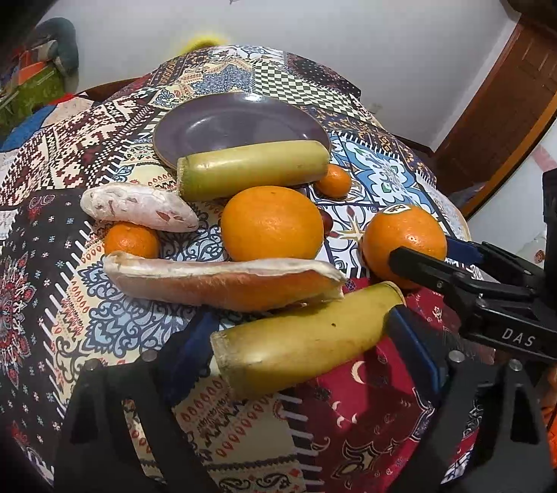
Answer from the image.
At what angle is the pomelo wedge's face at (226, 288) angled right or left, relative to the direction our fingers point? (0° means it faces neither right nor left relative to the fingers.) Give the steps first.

Normal (right, down, forward): [0.03, 0.67, -0.74]
Fingers: [0.09, -0.27, 0.96]
Result: right by 7°

